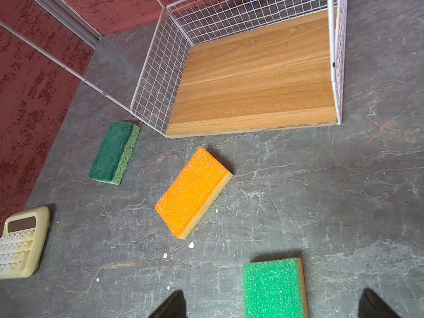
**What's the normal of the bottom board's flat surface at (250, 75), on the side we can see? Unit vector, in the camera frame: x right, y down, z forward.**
(-0.56, -0.40, -0.72)

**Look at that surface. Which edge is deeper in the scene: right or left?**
Left

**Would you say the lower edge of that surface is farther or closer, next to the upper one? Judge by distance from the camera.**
Closer

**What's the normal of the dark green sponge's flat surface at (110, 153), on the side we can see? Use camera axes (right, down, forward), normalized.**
(-0.54, -0.37, -0.75)

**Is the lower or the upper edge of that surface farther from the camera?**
Upper

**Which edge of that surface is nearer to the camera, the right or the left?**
Right

